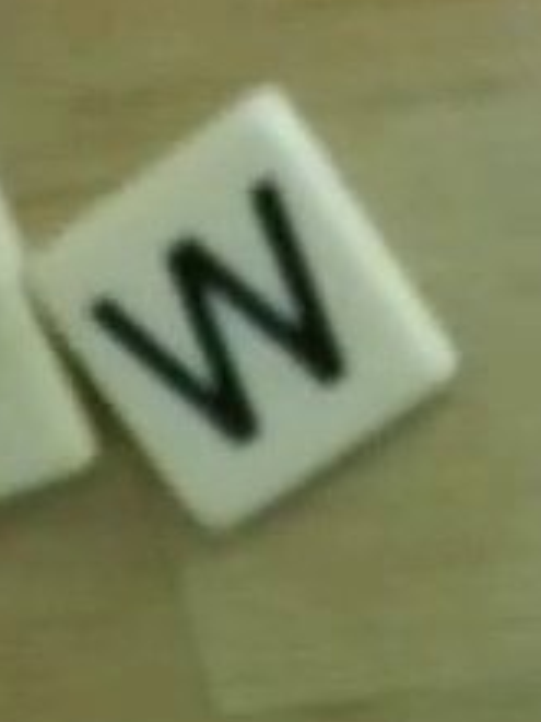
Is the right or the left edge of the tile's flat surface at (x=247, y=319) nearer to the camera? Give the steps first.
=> Normal (right, down, forward): (-0.23, 0.19, -0.95)
Result: the right edge
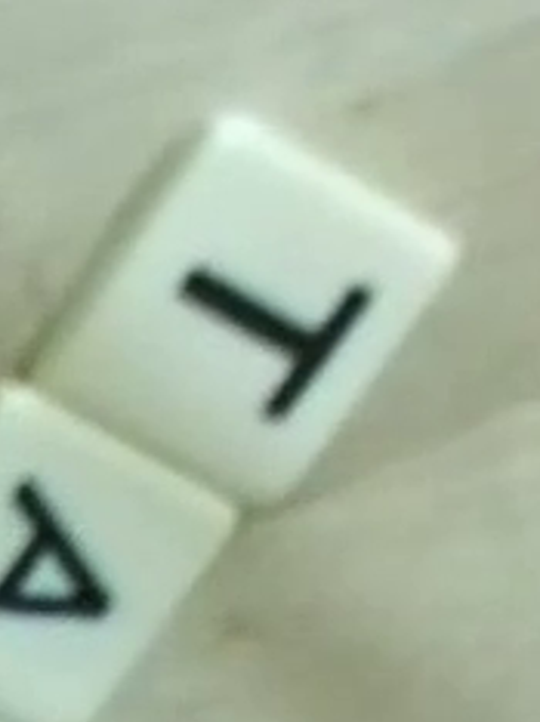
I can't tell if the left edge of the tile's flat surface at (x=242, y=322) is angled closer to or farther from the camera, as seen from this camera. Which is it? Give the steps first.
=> Normal (right, down, forward): (0.44, 0.15, -0.89)
Result: closer to the camera
